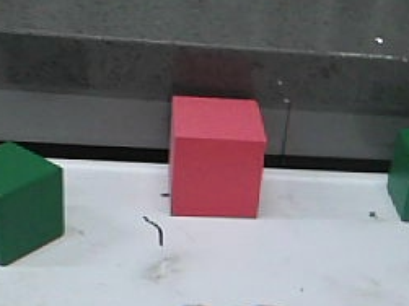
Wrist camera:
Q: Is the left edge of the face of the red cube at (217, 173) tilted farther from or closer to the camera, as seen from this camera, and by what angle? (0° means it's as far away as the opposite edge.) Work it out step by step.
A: Normal (right, down, forward): x=0.06, y=0.50, z=-0.86
Result: 5 degrees closer
